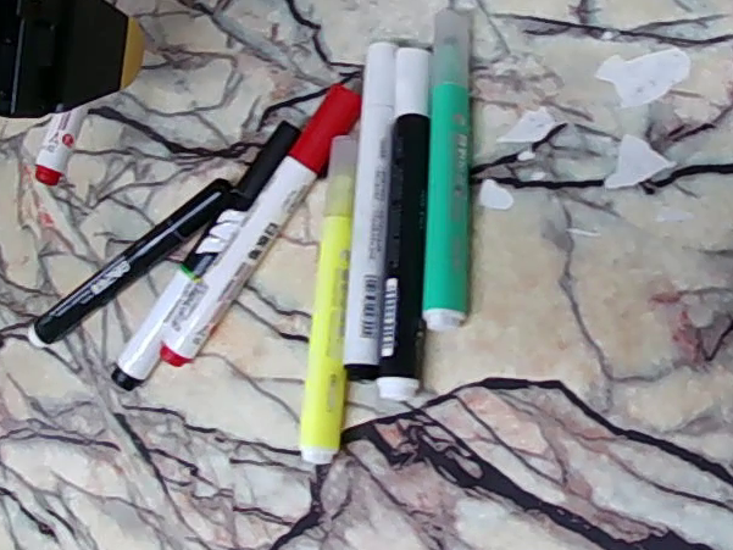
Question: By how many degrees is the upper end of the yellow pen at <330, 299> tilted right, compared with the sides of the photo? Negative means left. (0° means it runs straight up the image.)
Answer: 4

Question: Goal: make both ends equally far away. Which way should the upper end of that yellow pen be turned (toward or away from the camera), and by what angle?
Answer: turn it 16° toward the camera

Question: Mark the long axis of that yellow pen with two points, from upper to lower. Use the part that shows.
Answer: <343, 134> and <318, 464>

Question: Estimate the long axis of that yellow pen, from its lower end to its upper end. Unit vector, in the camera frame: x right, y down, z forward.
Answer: [0.06, -0.95, 0.30]

